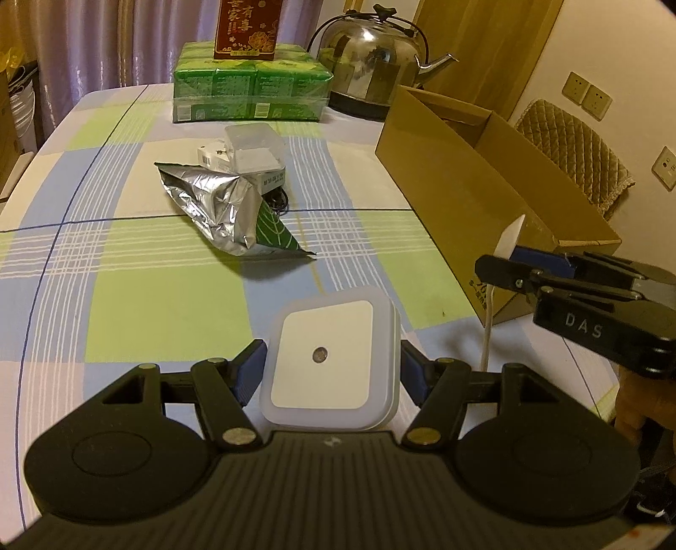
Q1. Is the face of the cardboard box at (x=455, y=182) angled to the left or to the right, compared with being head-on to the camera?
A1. Left

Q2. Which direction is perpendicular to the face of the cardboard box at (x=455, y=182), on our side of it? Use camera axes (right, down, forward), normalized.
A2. x=-0.94, y=0.10, z=-0.33

